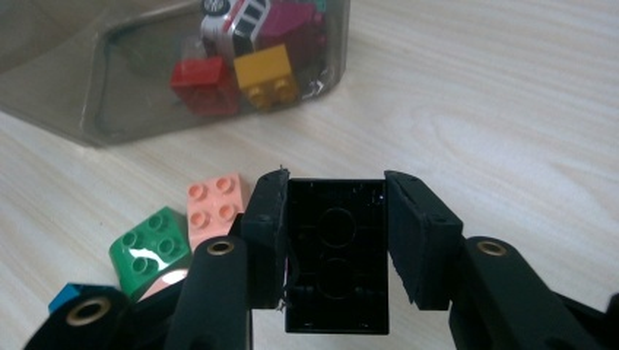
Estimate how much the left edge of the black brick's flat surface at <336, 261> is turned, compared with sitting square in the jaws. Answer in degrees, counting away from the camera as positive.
3
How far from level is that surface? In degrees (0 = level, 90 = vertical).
15 degrees
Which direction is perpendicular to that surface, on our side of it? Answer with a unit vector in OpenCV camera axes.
(-0.05, -0.13, -0.99)
